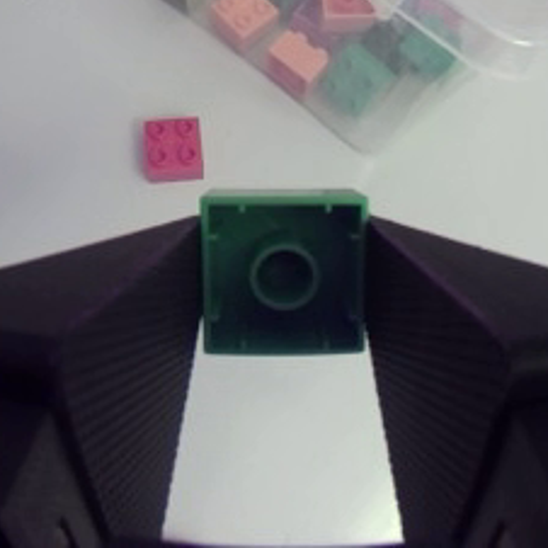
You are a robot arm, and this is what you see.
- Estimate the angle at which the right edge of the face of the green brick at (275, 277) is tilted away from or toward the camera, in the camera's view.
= toward the camera by 1 degree
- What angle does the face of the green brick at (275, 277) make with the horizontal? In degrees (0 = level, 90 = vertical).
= 24 degrees
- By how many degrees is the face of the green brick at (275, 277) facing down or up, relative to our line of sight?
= down by 15 degrees
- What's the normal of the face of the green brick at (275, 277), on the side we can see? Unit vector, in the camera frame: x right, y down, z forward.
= (-0.03, 0.25, -0.97)
